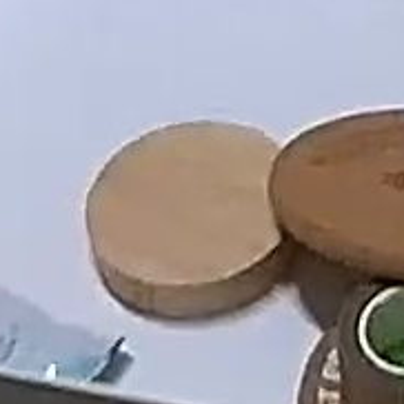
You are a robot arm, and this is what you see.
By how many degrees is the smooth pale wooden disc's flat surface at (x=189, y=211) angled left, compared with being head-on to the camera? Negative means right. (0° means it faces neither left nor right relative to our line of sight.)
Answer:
14
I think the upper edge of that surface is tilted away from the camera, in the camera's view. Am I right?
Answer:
Yes
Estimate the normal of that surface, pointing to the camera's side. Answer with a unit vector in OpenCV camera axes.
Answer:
[-0.18, -0.63, -0.76]
